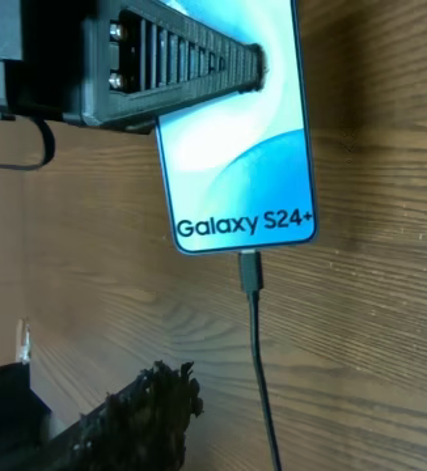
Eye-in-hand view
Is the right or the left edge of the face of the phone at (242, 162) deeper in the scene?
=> left
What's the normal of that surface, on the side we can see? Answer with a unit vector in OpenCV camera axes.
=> [-0.31, 0.18, -0.93]
